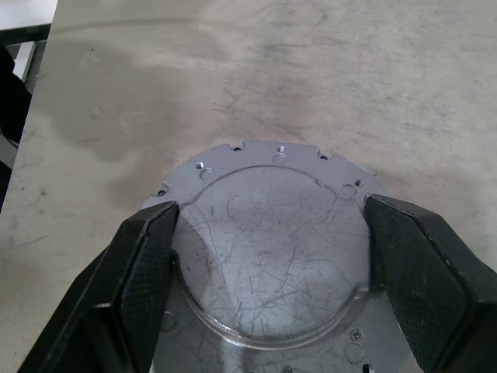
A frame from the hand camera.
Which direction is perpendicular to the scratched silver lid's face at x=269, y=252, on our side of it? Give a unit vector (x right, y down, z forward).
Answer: (-0.03, -0.52, -0.85)
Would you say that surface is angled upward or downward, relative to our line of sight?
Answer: Upward
